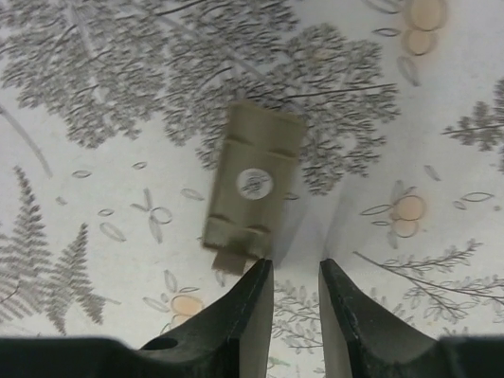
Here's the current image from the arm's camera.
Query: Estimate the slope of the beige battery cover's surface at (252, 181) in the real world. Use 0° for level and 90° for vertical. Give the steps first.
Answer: Normal (right, down, forward): (-0.15, 0.43, -0.89)
Up: (-0.15, 0.43, -0.89)
Result: 0 degrees
